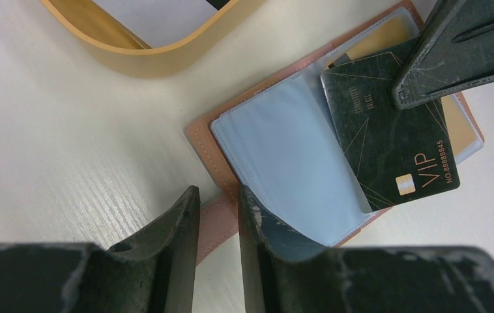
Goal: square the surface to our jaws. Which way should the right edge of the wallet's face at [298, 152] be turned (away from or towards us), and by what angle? Turn it 7 deg towards us.
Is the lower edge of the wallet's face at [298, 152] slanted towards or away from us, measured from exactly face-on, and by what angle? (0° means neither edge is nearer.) 1 deg away.
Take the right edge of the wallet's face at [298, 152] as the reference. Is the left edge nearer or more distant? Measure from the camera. Nearer.
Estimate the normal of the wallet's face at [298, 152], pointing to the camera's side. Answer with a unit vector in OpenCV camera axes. x=0.21, y=0.03, z=-0.98
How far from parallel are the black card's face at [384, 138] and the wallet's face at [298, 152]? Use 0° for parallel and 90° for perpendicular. 18 deg.
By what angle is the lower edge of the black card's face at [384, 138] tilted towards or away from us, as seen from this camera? 5 deg away.
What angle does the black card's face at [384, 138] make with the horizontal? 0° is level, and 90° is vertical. 20 deg.
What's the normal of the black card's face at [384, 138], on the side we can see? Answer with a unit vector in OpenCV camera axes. x=-0.07, y=0.14, z=-0.99
